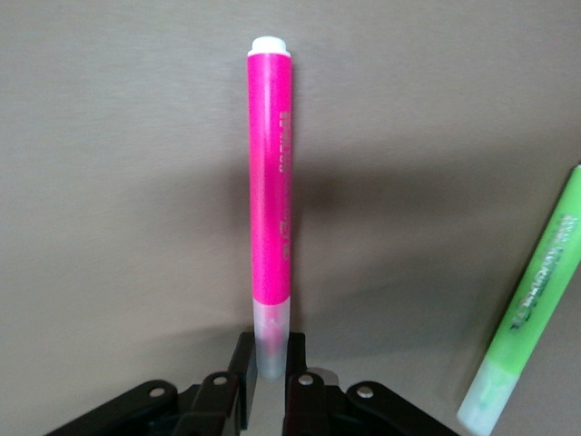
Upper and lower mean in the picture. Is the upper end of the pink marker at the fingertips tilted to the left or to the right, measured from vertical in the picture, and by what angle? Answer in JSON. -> {"direction": "none", "degrees": 0}
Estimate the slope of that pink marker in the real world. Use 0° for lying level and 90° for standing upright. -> 0 degrees.
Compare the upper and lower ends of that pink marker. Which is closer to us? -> Upper.
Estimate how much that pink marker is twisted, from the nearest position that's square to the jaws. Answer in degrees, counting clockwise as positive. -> 3
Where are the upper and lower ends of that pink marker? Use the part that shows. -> (272, 36) and (270, 378)
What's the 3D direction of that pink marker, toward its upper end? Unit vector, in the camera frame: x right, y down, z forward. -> (0.02, -0.96, -0.29)
